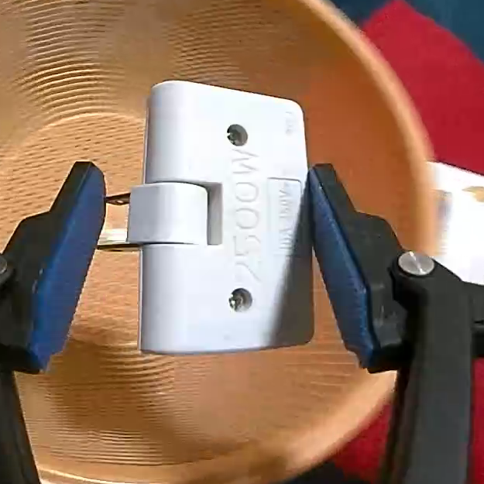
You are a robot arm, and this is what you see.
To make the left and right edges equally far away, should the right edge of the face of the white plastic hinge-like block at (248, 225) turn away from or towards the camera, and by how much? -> turn it 25° towards the camera
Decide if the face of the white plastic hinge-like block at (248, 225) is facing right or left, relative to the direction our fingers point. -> right
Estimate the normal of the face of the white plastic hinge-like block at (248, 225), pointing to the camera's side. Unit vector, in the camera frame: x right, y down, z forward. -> (0.40, 0.01, -0.91)
